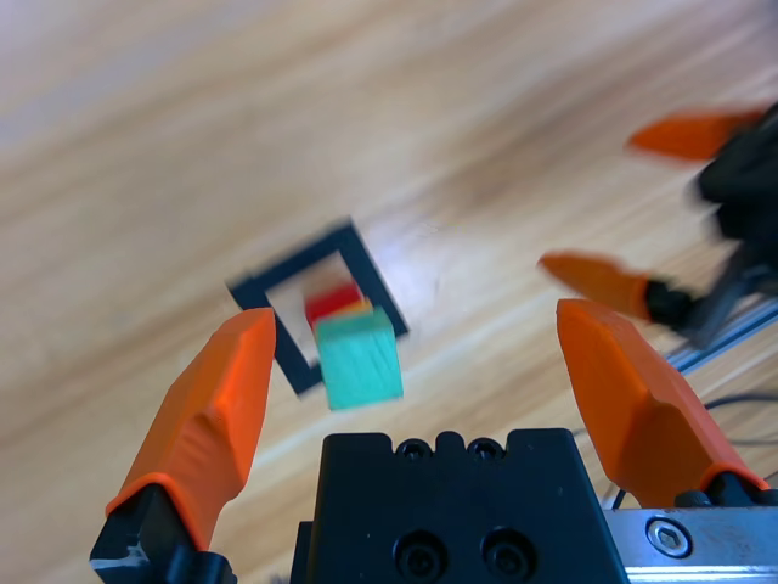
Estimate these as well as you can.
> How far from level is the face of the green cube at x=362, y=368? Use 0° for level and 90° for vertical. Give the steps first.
Normal (right, down, forward): [0.16, 0.24, -0.96]
Up: [0.18, 0.22, -0.96]
Result: 1 degree
